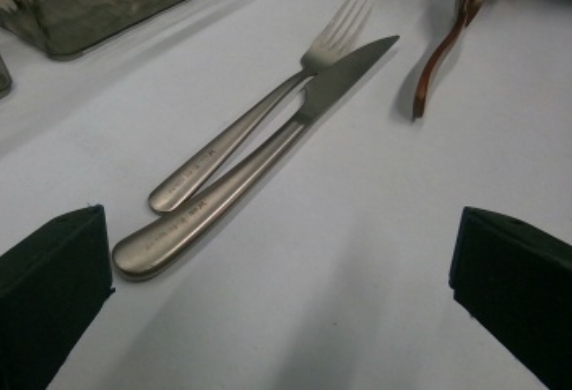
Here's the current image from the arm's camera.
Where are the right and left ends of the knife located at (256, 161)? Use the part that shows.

(392, 30) and (130, 283)

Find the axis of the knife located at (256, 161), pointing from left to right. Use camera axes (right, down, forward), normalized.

(0.53, -0.61, 0.59)

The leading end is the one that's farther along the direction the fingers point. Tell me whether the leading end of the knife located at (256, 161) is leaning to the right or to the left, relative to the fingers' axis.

Right

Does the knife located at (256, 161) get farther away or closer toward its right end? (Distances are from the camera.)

Farther away

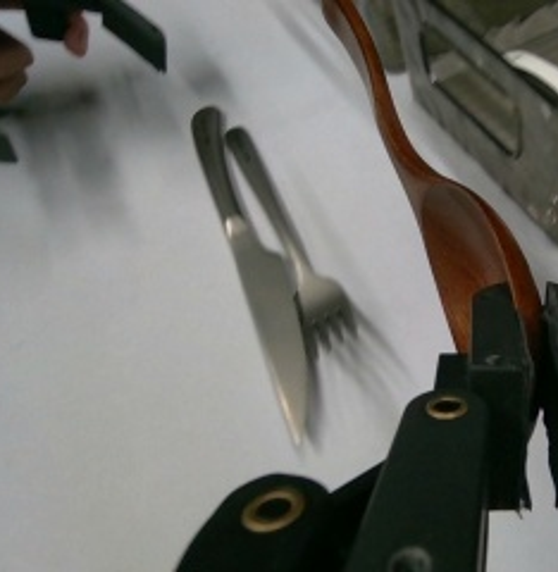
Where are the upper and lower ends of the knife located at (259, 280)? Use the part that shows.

(195, 110) and (318, 436)

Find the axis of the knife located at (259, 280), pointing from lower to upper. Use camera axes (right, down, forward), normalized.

(-0.26, -0.70, 0.66)

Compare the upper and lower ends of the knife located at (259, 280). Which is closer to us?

Lower

